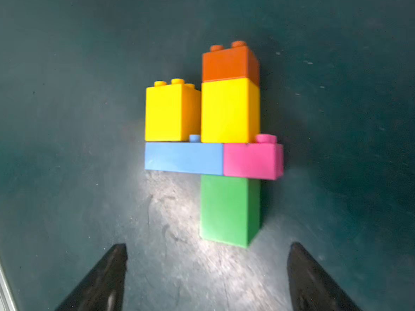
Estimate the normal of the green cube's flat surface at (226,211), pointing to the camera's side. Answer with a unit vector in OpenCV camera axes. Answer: x=-0.38, y=0.04, z=-0.93
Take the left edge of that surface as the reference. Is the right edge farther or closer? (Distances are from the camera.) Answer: closer
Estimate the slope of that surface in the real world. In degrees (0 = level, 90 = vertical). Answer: 3 degrees
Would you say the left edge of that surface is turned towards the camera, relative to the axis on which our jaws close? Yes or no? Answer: no
